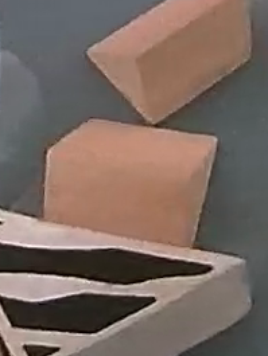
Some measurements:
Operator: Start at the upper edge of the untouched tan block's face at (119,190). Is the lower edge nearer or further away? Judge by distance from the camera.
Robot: Nearer
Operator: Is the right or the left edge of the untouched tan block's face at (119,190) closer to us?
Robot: The right edge
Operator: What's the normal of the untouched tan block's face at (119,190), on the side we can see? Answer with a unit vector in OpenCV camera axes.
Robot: x=-0.27, y=-0.49, z=-0.83
